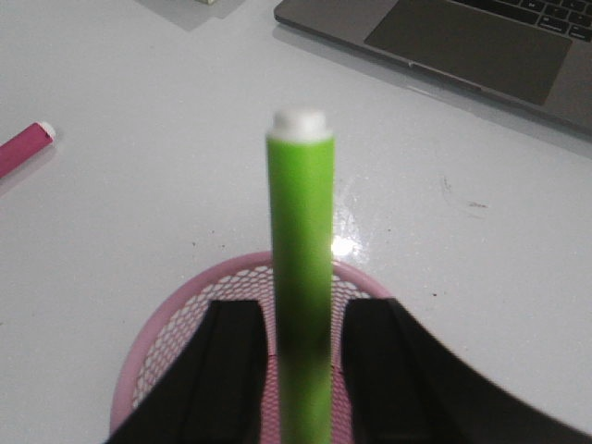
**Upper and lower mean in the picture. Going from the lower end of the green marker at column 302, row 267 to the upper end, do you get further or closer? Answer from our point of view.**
closer

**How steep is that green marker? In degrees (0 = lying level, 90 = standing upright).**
61°

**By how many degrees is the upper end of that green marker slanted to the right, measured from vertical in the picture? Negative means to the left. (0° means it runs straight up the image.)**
-1

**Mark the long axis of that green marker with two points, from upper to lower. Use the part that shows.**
column 299, row 108 and column 306, row 443

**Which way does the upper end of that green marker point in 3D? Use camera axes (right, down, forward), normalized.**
[-0.02, -0.89, -0.46]

